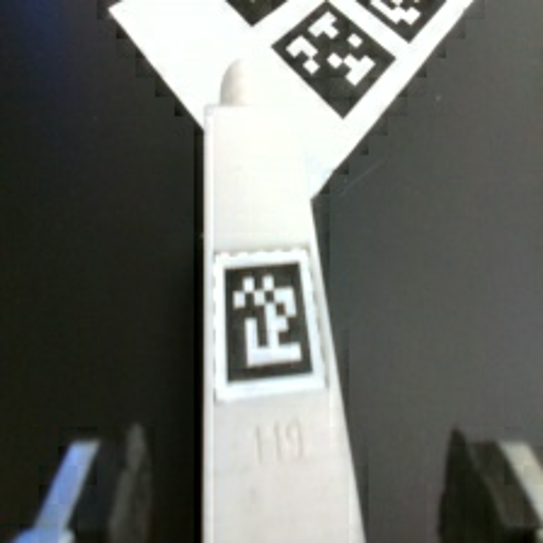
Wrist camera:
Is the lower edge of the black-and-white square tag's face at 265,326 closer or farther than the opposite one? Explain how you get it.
Normal (right, down, forward): [0.06, -0.69, -0.72]
Result: Closer
